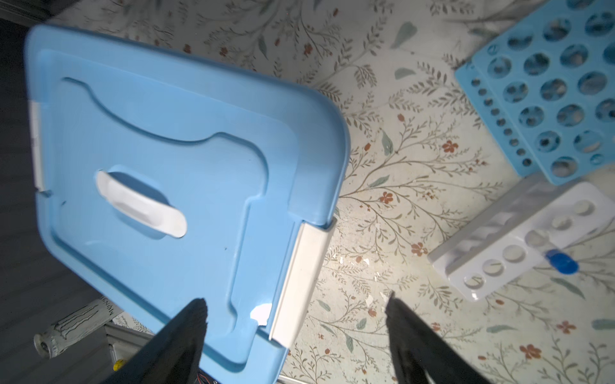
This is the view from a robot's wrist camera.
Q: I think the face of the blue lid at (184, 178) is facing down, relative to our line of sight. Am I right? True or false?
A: True
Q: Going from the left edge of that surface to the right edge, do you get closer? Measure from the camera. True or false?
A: True
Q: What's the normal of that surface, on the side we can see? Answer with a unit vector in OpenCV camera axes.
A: (-0.31, 0.20, -0.93)
